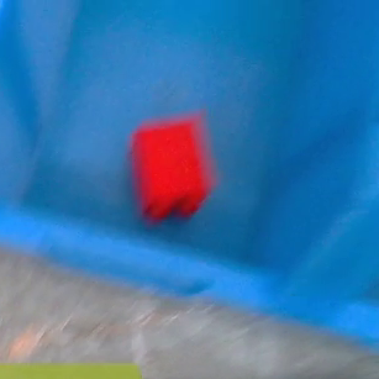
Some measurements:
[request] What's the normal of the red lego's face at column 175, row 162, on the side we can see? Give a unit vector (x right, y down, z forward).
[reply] [0.11, -0.31, -0.94]
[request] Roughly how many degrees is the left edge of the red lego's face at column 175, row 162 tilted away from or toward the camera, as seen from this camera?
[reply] Toward the camera by 5 degrees
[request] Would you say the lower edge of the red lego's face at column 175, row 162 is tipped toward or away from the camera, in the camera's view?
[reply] Toward the camera
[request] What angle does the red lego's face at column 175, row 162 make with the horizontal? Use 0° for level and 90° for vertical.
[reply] 4 degrees
